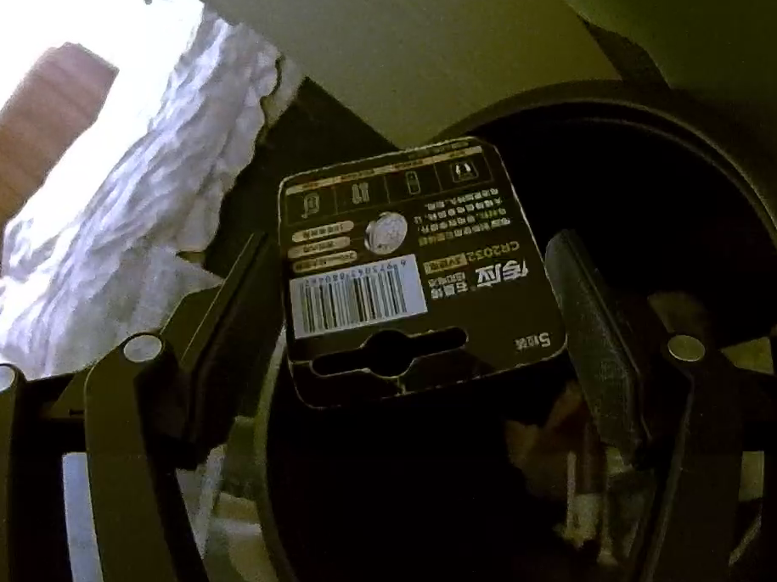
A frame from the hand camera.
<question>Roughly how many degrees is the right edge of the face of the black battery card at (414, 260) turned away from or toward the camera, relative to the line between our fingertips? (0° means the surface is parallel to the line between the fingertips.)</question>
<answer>4 degrees toward the camera</answer>
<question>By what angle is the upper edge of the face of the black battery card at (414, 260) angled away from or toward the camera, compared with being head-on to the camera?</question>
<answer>30 degrees away from the camera</answer>
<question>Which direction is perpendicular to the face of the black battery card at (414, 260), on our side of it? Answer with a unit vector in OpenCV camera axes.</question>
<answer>(-0.09, -0.46, -0.89)</answer>
